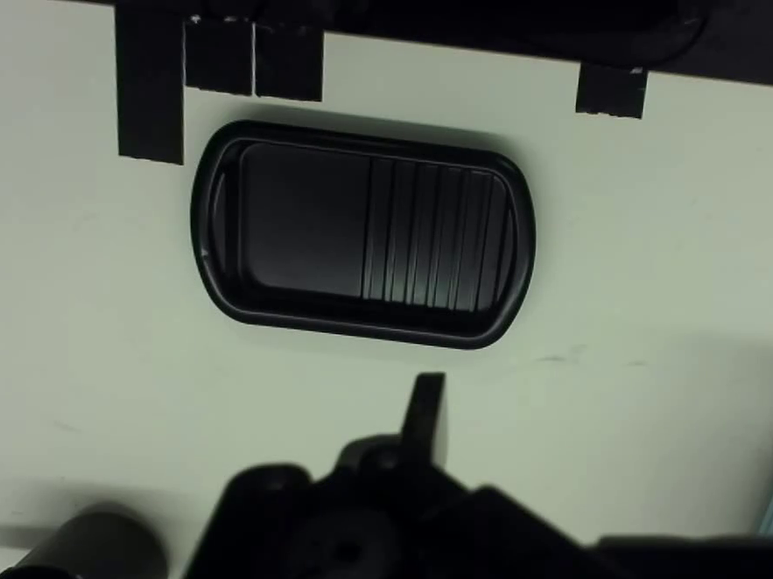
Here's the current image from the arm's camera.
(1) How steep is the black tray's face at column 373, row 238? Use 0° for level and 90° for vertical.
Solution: 1 deg
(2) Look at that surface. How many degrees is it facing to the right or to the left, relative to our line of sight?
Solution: left by 12 deg
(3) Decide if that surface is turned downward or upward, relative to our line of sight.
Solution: down
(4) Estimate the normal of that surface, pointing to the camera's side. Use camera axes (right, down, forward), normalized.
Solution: (-0.18, 0.28, -0.94)
